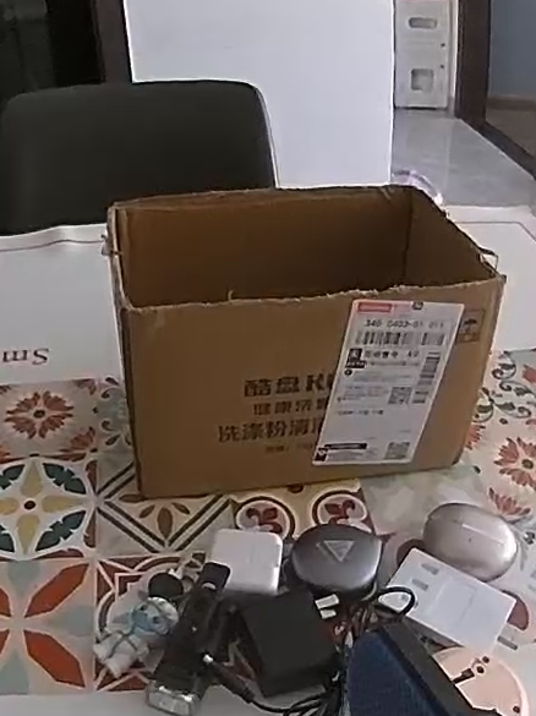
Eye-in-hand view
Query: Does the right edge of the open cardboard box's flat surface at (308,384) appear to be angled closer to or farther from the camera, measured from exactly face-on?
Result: Farther
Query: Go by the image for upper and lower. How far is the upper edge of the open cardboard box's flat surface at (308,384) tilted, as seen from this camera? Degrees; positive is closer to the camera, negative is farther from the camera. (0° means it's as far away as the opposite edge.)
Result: 39
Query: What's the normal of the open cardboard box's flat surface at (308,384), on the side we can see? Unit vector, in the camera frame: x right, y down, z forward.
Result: [0.19, 0.59, -0.78]
